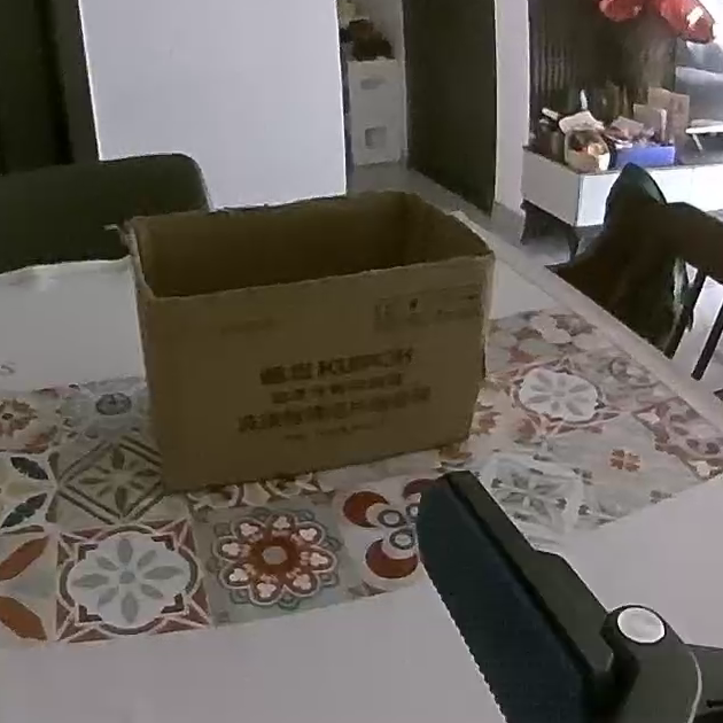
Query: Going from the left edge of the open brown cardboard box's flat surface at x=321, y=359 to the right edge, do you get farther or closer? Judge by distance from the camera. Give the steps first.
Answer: Normal (right, down, forward): x=0.33, y=0.51, z=-0.79
Result: Farther.
